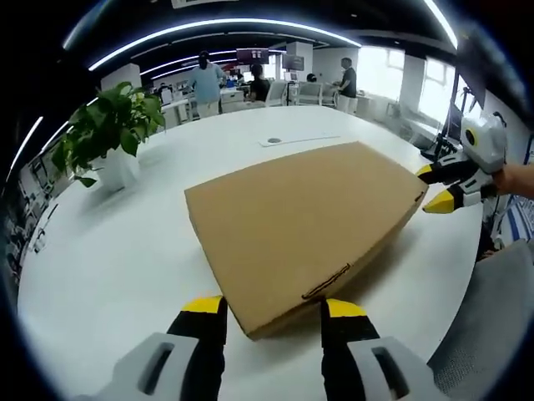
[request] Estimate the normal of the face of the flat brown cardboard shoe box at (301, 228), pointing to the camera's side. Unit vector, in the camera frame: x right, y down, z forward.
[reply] [-0.05, -0.74, -0.67]
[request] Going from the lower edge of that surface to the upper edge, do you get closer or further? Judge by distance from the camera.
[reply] Further.
